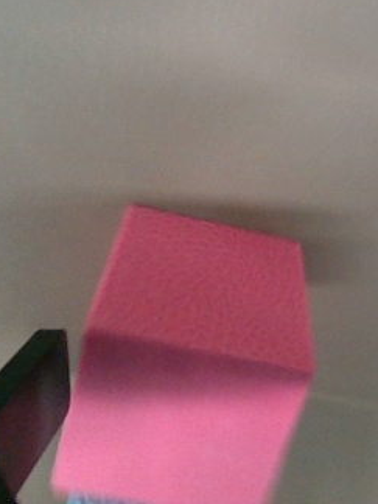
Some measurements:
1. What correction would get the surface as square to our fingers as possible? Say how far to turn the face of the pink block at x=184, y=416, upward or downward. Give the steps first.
Normal (right, down, forward): [-0.11, 0.52, -0.85]
Fingers: [0.15, -0.27, 0.95]
Result: Turn it upward by 16 deg.
